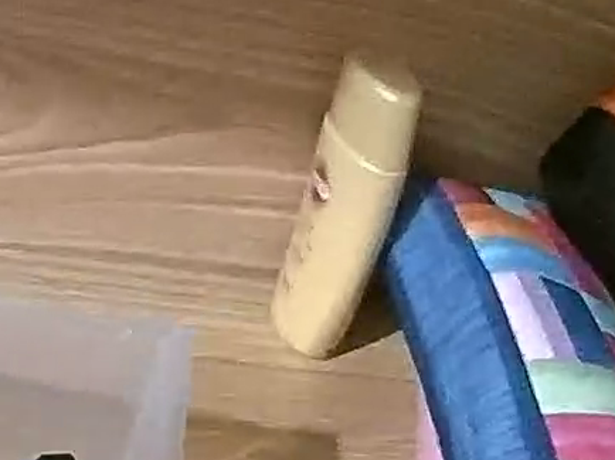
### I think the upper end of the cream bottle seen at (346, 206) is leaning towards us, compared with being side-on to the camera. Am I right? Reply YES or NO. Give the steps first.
Ends: upper (384, 59); lower (298, 351)
Axis, lower to upper (right, down, forward): (0.26, -0.83, -0.49)
Result: YES

